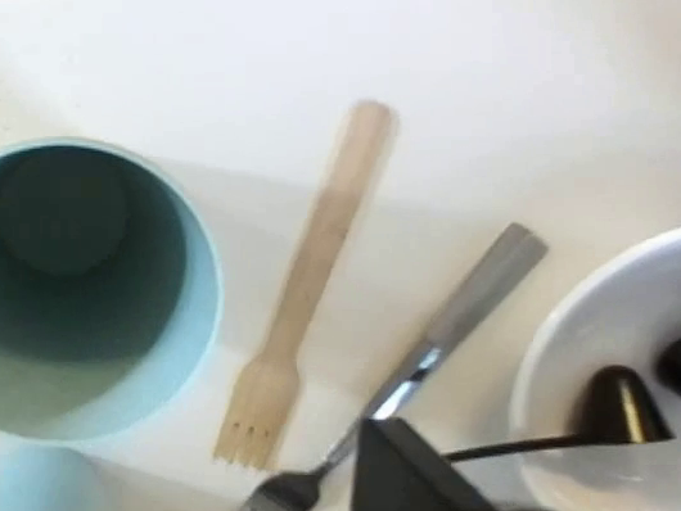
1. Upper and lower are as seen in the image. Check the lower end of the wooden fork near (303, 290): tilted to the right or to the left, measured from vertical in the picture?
Left
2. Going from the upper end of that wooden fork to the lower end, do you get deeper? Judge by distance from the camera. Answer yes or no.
Yes
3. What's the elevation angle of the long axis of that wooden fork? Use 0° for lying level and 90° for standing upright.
0 degrees
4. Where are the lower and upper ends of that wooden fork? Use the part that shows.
(235, 466) and (377, 103)
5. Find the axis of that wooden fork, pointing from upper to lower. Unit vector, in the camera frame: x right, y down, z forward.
(-0.34, 0.92, 0.18)
